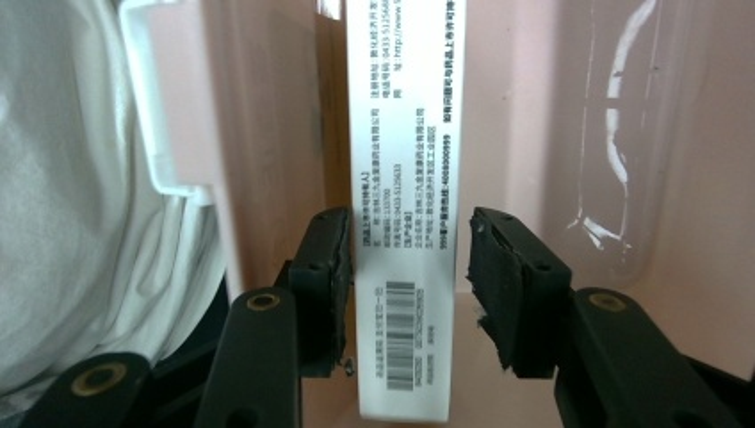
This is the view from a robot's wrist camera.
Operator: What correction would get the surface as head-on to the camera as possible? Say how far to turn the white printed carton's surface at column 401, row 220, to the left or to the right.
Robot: Turn it right by 4°
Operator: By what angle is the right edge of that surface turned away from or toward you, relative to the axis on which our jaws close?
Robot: Toward by 7°
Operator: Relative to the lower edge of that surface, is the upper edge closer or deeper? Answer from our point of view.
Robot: Closer
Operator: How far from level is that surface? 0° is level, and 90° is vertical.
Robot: 2°
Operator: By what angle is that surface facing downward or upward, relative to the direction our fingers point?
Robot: Up by 2°
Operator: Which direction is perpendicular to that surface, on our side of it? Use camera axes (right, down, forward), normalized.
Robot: (-0.12, 0.27, -0.96)
